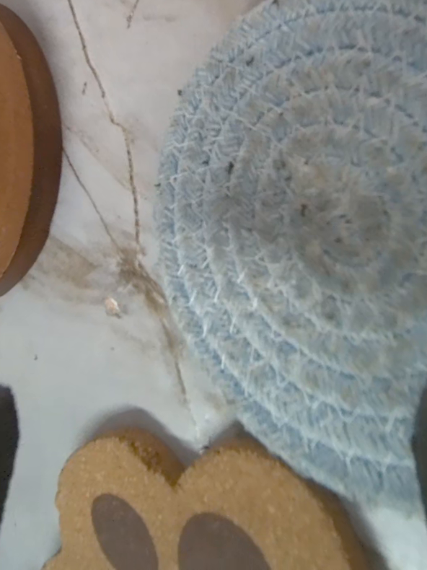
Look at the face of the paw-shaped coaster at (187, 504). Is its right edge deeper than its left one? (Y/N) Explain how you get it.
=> Normal (right, down, forward): x=-0.52, y=0.22, z=-0.82
Result: N
